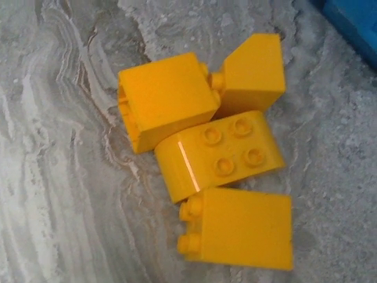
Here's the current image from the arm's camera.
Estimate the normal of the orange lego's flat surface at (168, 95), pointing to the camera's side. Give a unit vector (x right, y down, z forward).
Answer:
x=0.23, y=-0.38, z=-0.90
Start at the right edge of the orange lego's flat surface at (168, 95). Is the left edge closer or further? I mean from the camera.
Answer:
Closer
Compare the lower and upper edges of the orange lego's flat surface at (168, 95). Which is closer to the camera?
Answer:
Lower
